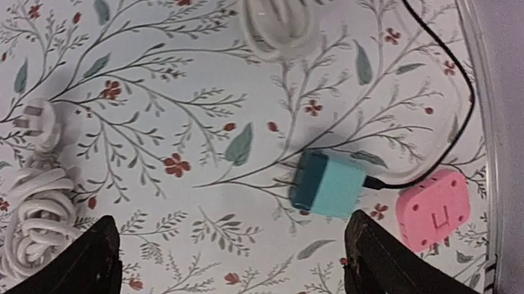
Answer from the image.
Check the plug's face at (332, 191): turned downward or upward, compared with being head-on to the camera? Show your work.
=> Normal (right, down, forward): [0.12, 0.15, -0.98]
Result: Down.
